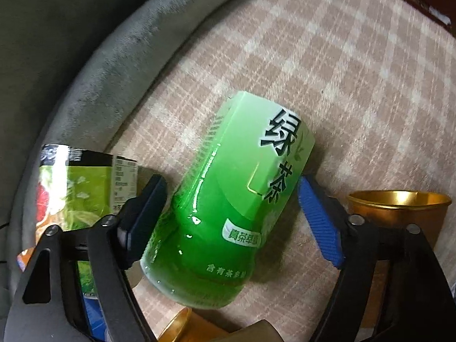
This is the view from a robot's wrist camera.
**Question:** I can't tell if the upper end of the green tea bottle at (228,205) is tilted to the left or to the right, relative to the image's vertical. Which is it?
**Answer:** right

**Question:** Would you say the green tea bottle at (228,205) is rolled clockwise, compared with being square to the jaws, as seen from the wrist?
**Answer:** yes

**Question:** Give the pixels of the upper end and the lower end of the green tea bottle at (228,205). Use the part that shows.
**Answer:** (278,104) and (172,300)

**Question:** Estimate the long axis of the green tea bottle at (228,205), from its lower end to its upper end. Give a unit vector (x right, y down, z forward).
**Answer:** (0.47, -0.88, 0.05)

